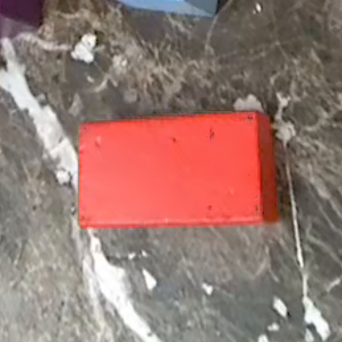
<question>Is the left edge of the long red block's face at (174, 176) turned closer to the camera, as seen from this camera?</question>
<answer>nope</answer>
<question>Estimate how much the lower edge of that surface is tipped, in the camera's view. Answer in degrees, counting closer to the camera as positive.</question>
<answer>2</answer>
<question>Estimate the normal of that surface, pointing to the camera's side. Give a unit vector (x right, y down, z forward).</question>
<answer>x=-0.38, y=-0.04, z=-0.92</answer>
